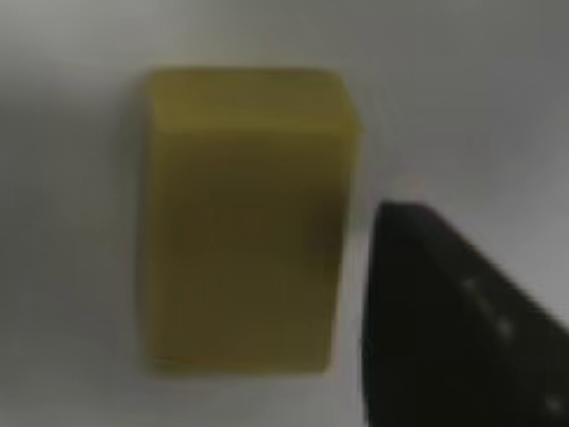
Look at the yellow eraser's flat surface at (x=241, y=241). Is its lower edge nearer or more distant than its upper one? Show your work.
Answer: Normal (right, down, forward): x=0.17, y=0.50, z=-0.85
Result: more distant
